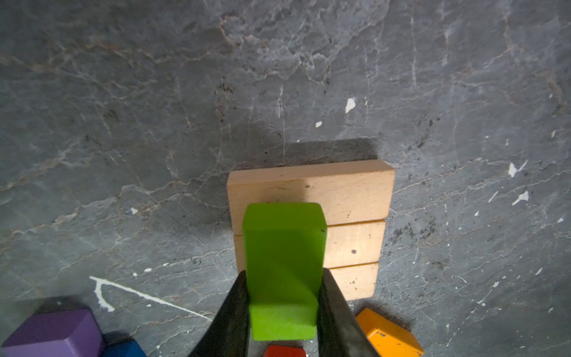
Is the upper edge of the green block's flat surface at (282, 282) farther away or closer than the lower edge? Closer
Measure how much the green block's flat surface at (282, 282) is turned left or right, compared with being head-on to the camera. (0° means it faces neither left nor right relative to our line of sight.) 3° right
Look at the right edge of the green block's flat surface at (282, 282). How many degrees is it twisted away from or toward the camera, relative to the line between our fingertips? 2° away from the camera
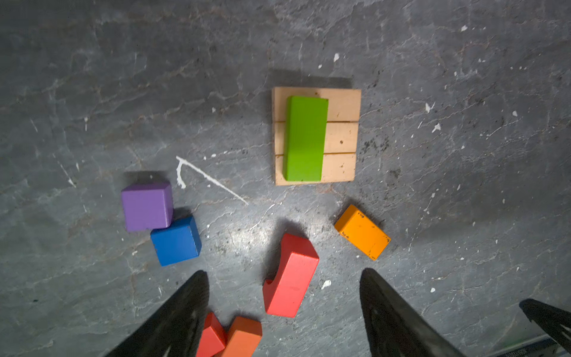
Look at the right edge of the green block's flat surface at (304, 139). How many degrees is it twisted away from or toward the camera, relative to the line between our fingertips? 12° away from the camera
